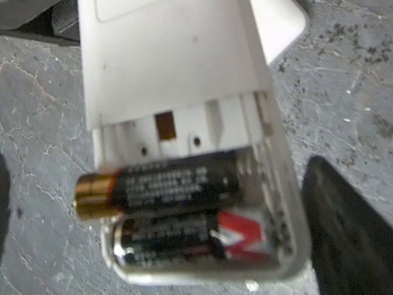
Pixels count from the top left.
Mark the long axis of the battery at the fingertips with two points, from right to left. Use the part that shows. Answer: (257,171) and (75,202)
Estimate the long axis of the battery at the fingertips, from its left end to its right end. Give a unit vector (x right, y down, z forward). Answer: (0.93, -0.18, -0.34)
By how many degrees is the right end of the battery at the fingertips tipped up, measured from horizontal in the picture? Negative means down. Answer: 10
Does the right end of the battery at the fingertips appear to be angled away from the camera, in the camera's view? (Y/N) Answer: N
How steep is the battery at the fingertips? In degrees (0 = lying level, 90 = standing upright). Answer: 11 deg
